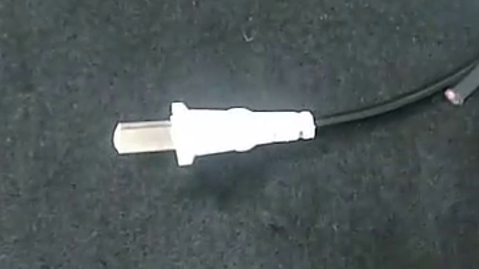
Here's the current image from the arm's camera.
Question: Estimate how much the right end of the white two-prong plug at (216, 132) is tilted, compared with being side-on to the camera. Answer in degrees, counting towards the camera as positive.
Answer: -1

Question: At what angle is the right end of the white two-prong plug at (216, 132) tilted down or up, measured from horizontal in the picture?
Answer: up by 4 degrees

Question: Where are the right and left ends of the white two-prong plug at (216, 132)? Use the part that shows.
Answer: (315, 125) and (113, 139)

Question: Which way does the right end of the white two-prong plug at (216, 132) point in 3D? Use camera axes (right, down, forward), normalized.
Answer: (1.00, -0.07, 0.05)

